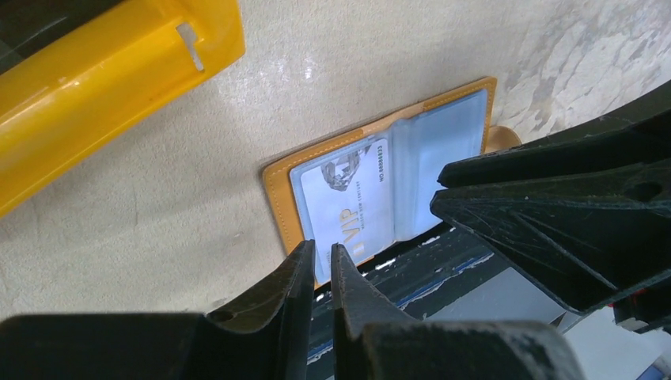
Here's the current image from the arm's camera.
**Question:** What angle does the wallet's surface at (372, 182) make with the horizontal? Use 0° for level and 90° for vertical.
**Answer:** 1 degree

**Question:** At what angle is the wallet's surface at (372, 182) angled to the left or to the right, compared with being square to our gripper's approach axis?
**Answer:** 29 degrees to the right

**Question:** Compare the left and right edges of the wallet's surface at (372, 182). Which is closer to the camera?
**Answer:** the left edge

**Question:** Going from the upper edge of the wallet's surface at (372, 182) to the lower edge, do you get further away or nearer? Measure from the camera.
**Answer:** further away

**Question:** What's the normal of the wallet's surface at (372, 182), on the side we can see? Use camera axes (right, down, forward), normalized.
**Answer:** (0.47, 0.49, -0.73)

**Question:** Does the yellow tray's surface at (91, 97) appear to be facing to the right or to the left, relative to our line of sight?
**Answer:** to the right

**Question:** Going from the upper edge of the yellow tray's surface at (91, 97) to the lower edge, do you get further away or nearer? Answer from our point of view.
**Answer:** further away

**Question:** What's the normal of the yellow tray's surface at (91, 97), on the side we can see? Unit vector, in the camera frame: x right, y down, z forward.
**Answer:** (0.65, 0.76, -0.09)

